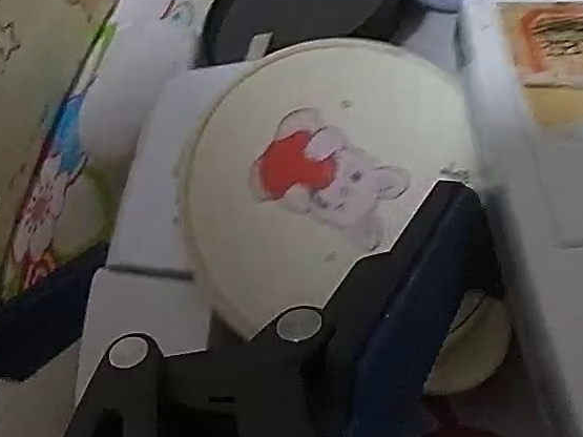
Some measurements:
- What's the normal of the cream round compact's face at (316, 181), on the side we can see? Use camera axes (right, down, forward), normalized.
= (-0.27, -0.33, -0.91)
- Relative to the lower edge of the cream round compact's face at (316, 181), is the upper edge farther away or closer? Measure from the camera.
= Farther away
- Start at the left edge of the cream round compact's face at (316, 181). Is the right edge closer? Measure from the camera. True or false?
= True
